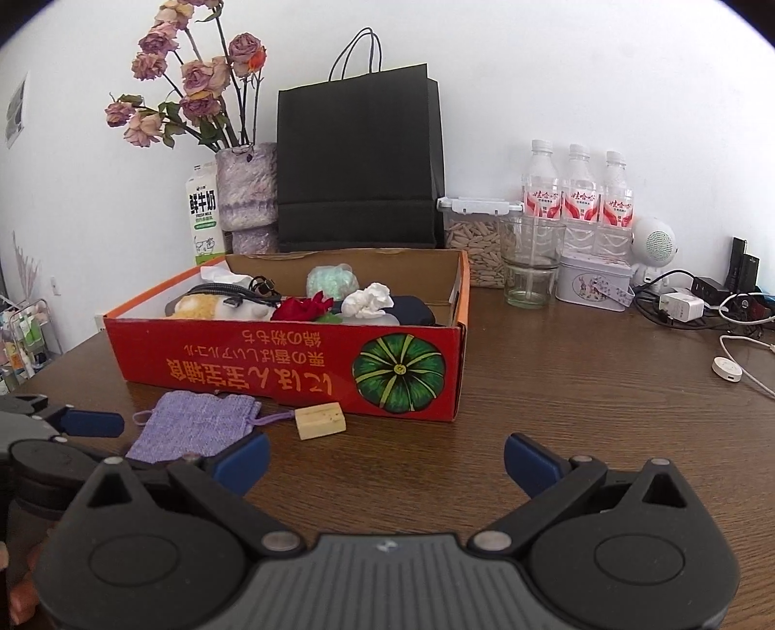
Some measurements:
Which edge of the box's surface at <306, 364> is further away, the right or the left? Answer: Left
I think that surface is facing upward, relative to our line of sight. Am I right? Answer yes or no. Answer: No
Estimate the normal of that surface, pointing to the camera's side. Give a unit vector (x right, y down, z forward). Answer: (-0.19, 0.41, -0.89)
